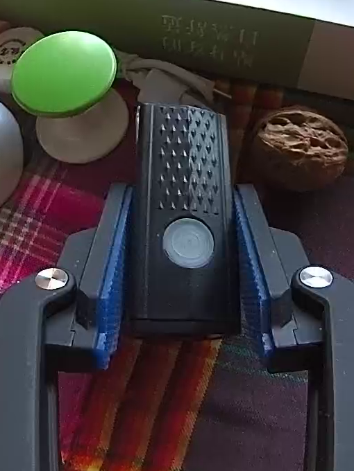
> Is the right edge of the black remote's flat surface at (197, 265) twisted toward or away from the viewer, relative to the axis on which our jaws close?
away
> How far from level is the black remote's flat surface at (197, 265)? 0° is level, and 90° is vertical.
12°
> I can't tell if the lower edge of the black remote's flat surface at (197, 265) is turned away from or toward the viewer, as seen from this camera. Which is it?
toward
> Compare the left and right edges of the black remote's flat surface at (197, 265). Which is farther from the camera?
right
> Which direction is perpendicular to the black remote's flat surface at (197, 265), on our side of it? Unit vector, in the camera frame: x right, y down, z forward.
[0.14, -0.22, -0.97]
